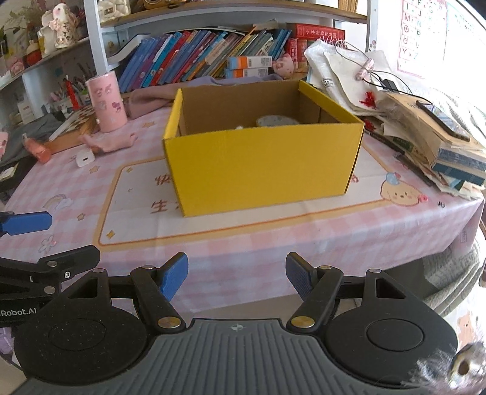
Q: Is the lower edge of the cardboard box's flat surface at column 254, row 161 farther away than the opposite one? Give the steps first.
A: Normal (right, down, forward): [0.17, 0.68, -0.71]
Result: Yes
